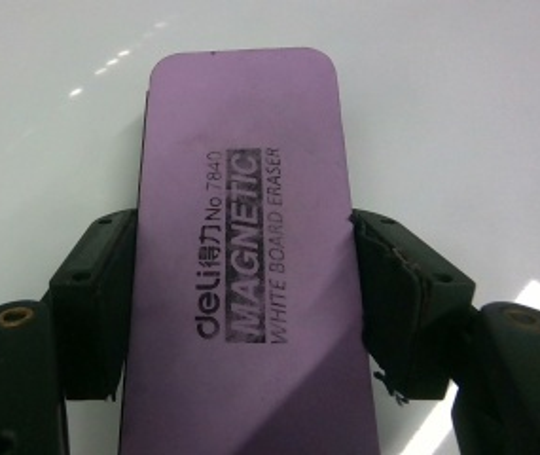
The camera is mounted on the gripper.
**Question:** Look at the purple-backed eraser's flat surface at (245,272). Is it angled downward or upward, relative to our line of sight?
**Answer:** up

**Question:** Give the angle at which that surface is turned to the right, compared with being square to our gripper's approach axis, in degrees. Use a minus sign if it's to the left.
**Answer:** -5

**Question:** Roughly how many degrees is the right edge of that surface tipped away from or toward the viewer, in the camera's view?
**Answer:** away by 1°

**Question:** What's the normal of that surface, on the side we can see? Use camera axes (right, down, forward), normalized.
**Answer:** x=0.08, y=-0.34, z=-0.94

